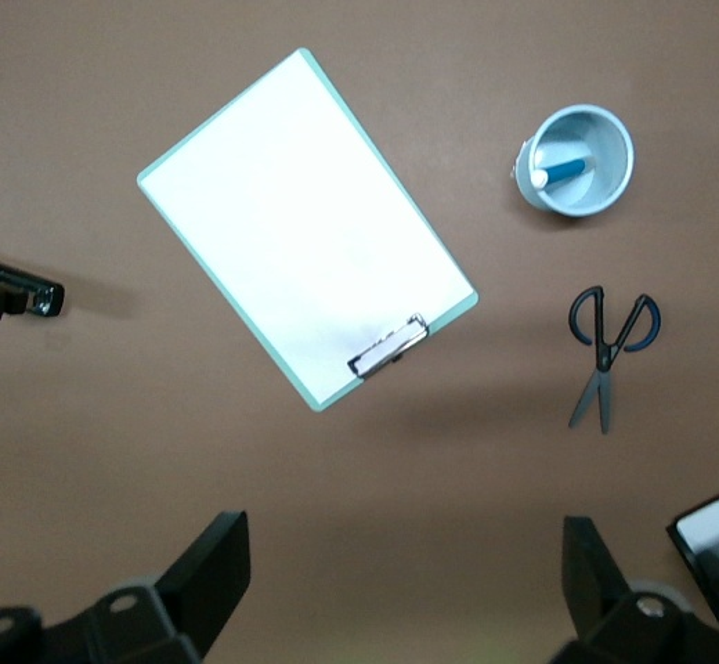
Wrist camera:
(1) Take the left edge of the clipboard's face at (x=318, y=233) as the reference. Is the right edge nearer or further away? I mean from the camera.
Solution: nearer
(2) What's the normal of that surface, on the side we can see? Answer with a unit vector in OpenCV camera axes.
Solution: x=-0.16, y=0.17, z=-0.97
